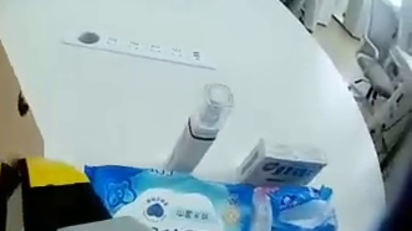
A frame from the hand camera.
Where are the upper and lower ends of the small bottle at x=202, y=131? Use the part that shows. x=225, y=86 and x=174, y=174
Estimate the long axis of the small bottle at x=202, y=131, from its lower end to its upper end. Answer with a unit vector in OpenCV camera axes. (0.40, -0.75, -0.53)
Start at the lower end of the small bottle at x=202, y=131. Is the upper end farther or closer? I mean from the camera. closer
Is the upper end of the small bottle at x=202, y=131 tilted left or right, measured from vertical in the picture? right
